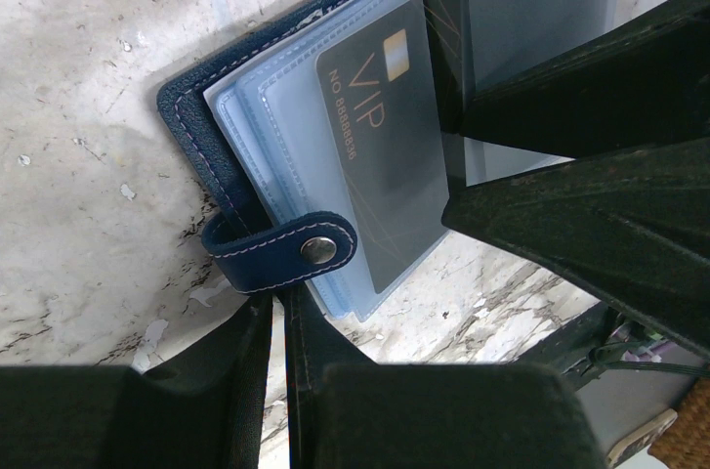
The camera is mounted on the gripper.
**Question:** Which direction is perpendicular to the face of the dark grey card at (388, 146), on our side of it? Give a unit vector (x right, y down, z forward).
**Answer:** x=0.62, y=0.40, z=-0.67

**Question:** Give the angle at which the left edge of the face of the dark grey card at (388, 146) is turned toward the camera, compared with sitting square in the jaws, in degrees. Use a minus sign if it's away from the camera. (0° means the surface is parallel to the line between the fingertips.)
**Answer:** 31

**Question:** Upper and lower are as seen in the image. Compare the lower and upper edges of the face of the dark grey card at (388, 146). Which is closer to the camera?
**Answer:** the upper edge

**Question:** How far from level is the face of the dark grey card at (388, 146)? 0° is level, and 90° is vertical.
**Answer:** 7°

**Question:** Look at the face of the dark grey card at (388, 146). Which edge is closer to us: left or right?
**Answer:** the left edge

